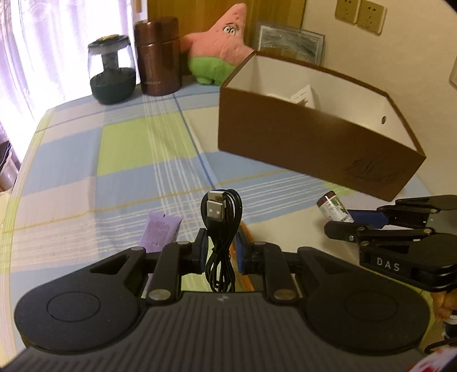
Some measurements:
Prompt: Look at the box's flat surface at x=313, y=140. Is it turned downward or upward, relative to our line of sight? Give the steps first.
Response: Normal (right, down, forward): (-0.31, 0.74, -0.60)
Result: down

